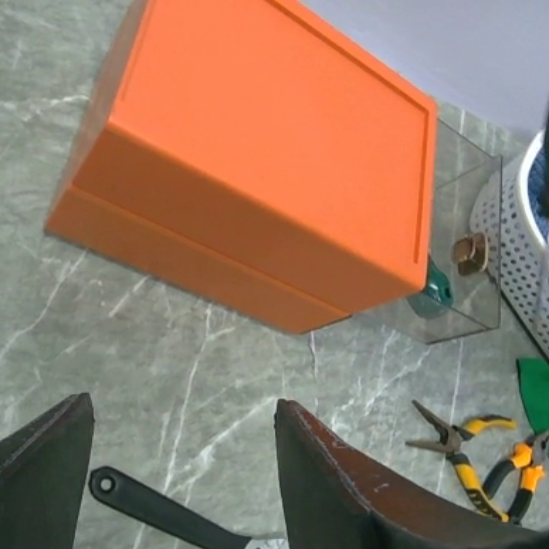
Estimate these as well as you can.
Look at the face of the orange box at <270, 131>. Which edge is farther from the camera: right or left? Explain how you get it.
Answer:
Normal (right, down, forward): x=0.58, y=-0.31, z=-0.76
Result: right
